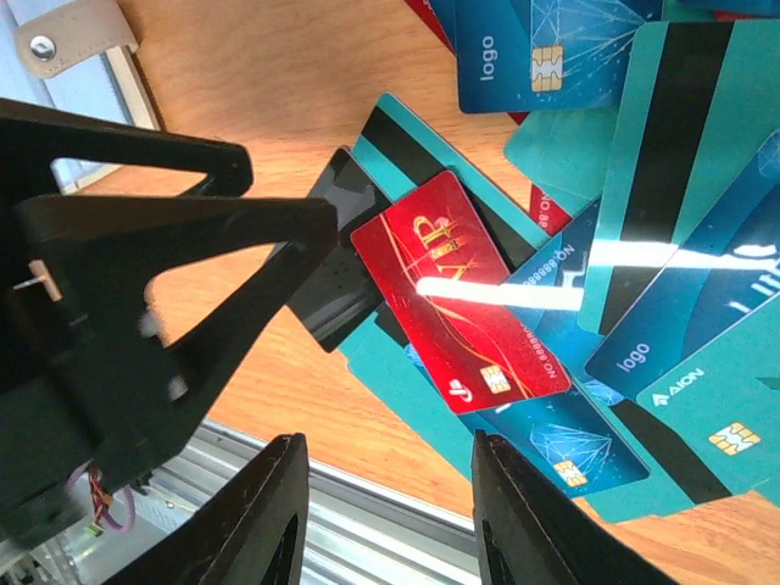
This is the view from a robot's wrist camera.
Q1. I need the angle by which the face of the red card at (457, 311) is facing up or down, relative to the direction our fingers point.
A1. 1 degree down.

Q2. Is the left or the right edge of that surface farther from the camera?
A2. Left.

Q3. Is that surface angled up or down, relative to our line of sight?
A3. Down.

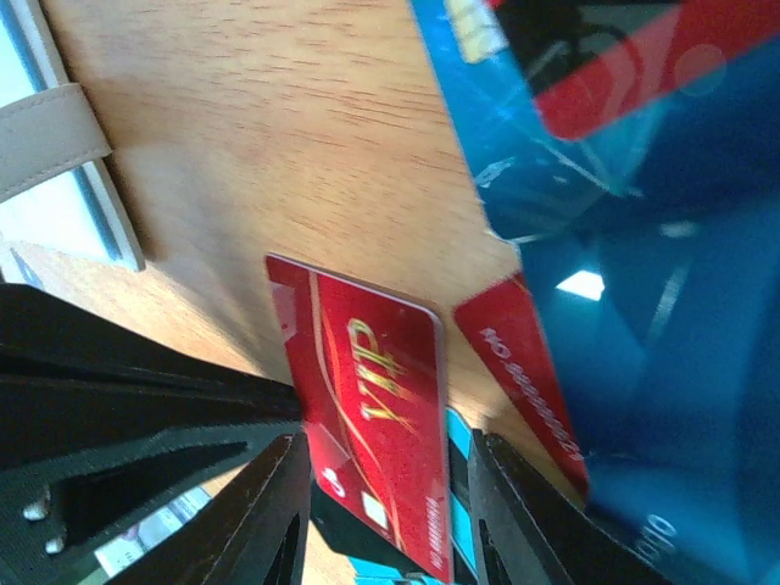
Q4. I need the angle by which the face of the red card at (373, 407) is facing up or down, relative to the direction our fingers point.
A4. 7 degrees down.

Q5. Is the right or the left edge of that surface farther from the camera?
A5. Left.

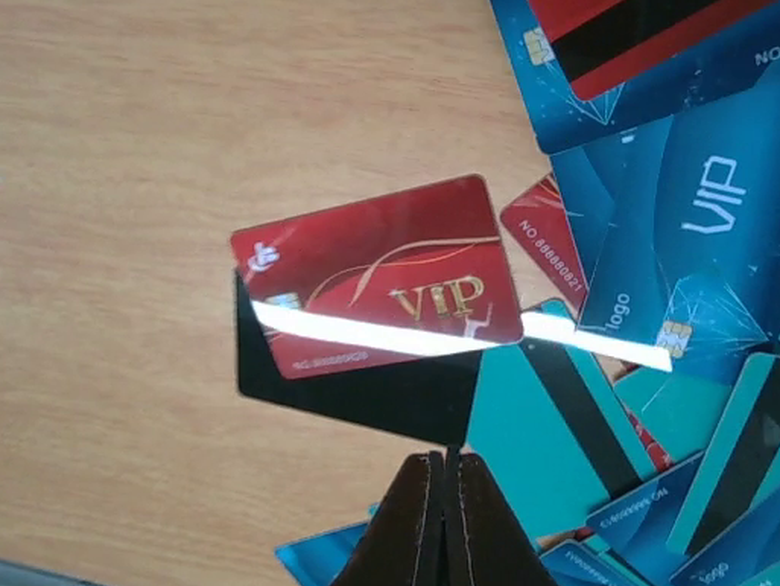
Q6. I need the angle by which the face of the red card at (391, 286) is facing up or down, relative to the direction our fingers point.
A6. 3 degrees up.

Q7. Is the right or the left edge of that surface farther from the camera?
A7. Left.

